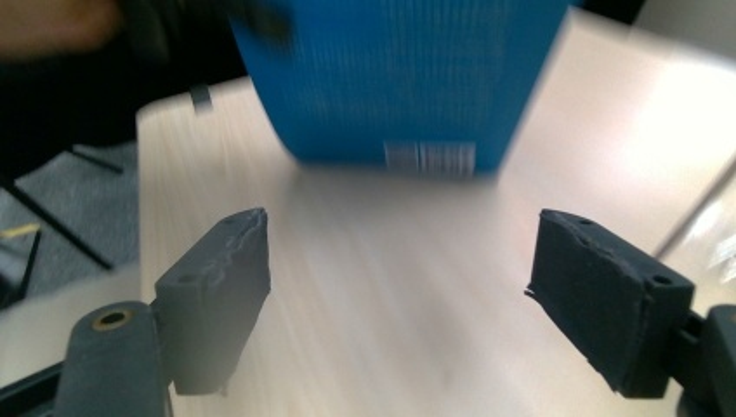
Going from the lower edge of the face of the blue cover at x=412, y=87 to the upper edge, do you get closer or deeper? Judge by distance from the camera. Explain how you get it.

Normal (right, down, forward): [-0.12, 0.84, -0.53]
Result: closer

